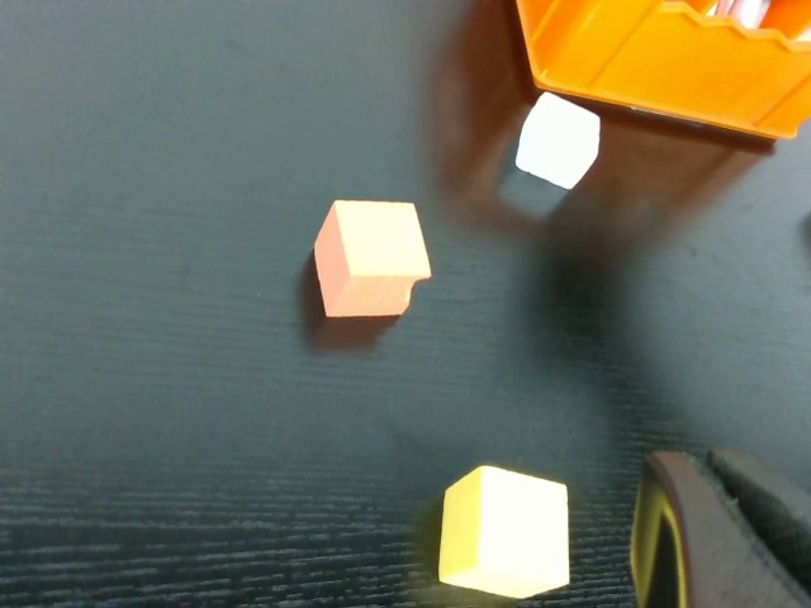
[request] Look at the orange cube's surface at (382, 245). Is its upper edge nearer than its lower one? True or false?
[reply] False
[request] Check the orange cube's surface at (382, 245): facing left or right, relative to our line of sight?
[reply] Right
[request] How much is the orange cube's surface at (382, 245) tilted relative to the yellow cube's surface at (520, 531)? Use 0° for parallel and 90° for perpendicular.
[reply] 0°
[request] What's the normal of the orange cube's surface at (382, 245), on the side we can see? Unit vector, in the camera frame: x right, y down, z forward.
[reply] [0.35, -0.49, -0.80]
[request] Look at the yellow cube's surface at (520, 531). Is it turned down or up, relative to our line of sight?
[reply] Up
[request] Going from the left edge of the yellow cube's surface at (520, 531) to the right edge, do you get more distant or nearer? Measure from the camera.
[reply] More distant
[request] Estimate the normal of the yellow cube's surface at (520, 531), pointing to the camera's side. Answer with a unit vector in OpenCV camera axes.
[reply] [0.35, -0.49, -0.80]
